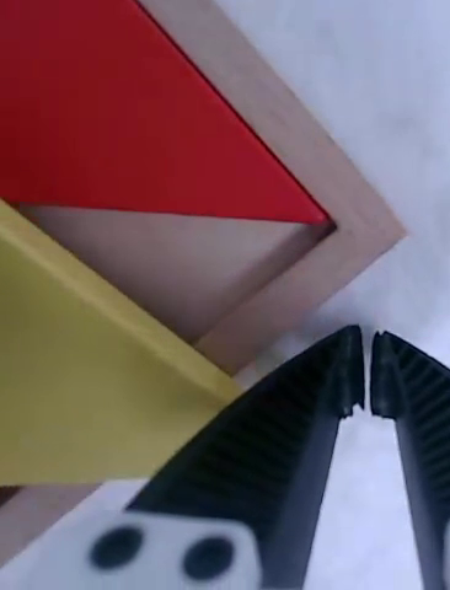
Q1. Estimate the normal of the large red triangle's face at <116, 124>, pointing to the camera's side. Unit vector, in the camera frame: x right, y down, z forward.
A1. x=-0.24, y=0.29, z=-0.93

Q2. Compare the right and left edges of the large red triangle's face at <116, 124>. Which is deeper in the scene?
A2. the left edge

